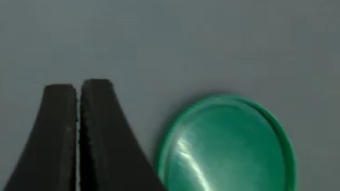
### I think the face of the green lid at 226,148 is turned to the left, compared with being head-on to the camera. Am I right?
No

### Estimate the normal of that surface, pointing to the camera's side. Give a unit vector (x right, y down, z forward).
x=0.46, y=0.04, z=-0.89

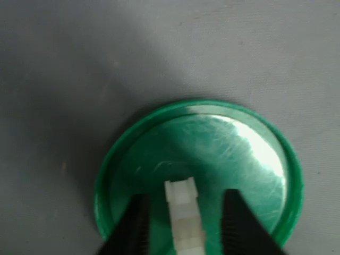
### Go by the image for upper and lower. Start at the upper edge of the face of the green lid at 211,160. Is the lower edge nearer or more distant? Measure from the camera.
More distant

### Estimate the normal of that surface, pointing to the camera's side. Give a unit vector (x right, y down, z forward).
x=0.02, y=0.29, z=-0.96

